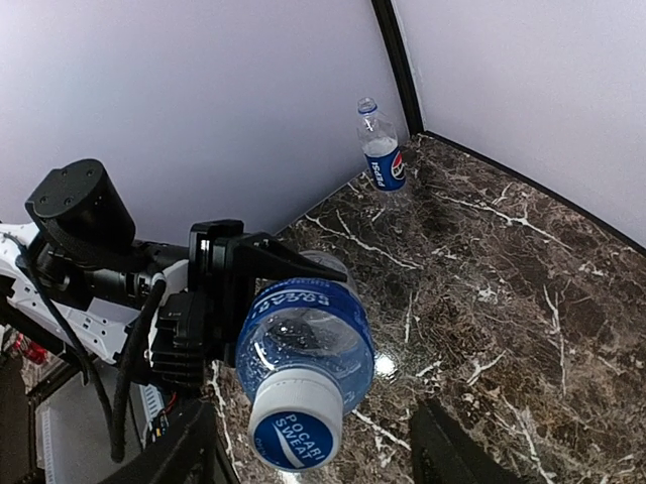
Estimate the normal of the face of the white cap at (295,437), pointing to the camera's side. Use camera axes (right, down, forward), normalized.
x=-0.02, y=0.10, z=-0.99
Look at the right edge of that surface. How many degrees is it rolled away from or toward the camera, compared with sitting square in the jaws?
Toward by 2°
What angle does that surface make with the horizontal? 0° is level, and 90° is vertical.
50°
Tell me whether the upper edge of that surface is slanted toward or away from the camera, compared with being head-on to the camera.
Toward
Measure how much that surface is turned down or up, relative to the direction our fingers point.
Up by 20°
